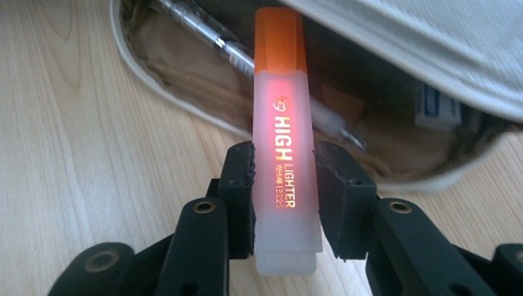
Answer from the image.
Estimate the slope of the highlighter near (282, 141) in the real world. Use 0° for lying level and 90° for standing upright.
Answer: 2°
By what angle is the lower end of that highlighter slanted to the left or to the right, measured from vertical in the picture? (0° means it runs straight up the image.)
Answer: To the right by 4°
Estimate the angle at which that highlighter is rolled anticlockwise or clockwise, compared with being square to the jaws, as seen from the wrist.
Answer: Anticlockwise by 3°
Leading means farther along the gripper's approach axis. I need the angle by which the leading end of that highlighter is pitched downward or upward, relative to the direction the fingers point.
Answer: Upward by 52°
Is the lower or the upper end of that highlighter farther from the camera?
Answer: The upper end
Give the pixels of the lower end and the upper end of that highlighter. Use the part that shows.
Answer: (291, 274) and (272, 7)
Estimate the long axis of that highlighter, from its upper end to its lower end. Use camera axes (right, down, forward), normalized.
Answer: (0.04, 0.94, -0.35)
